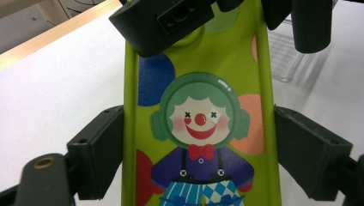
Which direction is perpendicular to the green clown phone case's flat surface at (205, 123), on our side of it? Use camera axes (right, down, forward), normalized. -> [0.00, -0.11, -0.99]
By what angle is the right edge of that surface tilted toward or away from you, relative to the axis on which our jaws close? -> 0°
